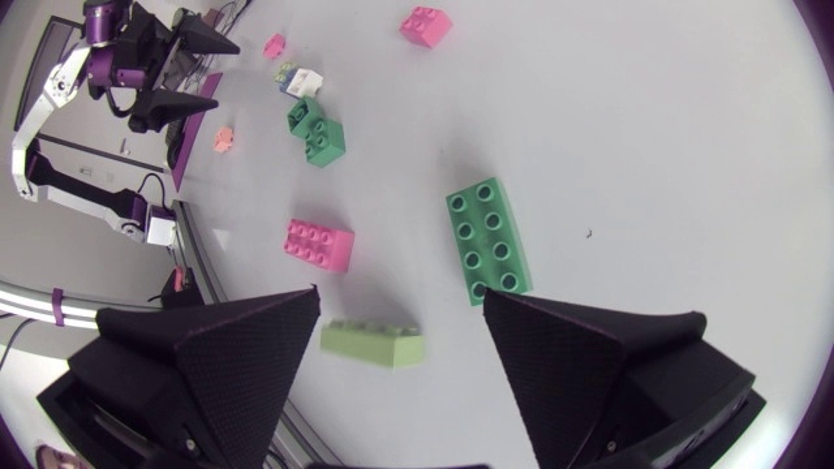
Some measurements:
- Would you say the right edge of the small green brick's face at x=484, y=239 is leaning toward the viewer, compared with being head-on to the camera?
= yep
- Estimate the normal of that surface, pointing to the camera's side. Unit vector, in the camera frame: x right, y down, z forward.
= [-0.52, -0.14, -0.85]
